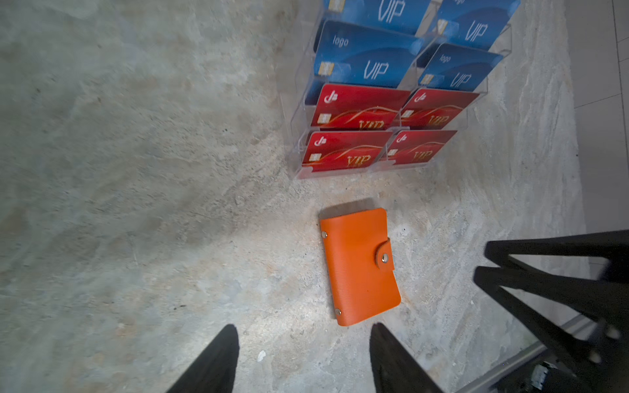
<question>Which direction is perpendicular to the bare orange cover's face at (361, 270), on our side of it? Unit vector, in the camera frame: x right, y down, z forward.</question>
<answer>(0.41, -0.11, -0.90)</answer>
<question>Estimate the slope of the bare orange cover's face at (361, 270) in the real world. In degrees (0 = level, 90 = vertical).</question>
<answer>2°</answer>
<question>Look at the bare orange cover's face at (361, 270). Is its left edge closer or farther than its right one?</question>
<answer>closer</answer>
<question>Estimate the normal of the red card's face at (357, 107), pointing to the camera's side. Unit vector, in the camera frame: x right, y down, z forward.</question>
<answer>(0.33, 0.82, -0.47)</answer>
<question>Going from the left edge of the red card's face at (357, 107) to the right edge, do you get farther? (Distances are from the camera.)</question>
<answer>yes</answer>
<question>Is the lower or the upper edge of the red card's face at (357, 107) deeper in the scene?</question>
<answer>the lower edge</answer>
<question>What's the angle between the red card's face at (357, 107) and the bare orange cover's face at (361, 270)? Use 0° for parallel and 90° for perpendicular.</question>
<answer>62°</answer>
